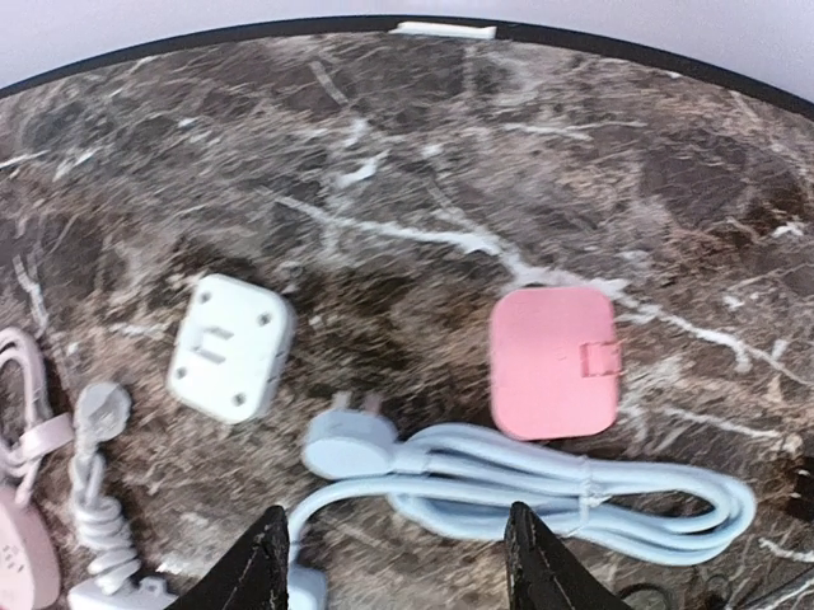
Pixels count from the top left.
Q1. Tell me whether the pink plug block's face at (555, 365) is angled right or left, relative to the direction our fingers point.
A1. Left

